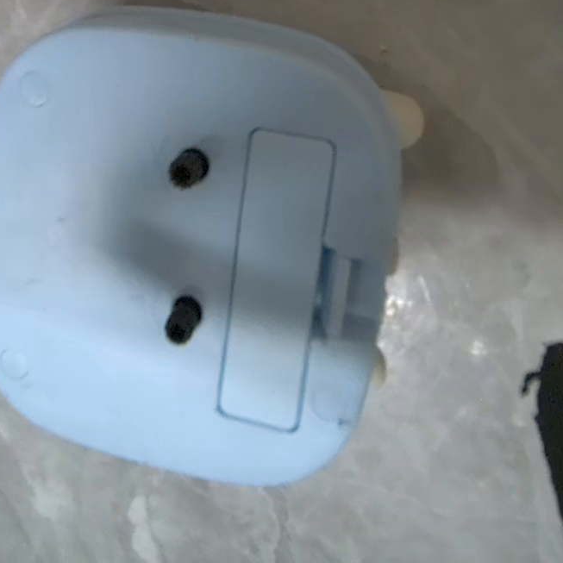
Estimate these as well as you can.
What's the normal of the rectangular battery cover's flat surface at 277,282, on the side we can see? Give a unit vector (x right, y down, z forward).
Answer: (-0.06, 0.41, -0.91)
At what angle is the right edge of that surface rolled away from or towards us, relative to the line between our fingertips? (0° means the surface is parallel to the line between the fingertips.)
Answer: Towards by 6°
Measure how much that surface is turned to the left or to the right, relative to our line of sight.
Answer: Left by 4°
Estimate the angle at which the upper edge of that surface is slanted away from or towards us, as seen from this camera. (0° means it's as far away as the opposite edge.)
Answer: Towards by 24°
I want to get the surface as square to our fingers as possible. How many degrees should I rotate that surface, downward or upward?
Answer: Turn it down by 23°
